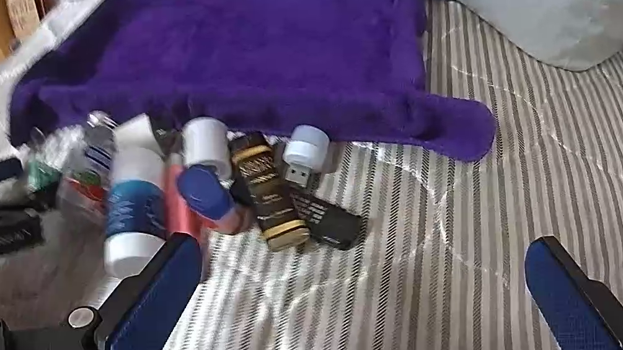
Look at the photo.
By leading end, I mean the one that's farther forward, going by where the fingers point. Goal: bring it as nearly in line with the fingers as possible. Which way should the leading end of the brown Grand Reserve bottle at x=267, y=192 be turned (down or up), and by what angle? turn it 30° down
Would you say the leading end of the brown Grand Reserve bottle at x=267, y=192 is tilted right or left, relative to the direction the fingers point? left
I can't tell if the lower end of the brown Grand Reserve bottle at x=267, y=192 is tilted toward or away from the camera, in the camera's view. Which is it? toward
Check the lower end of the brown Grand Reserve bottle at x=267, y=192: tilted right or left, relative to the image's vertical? right
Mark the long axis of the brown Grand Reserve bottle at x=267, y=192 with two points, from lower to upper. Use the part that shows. x=293, y=248 and x=243, y=135
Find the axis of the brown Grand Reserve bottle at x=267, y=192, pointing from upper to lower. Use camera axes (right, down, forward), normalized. [0.39, 0.70, -0.59]
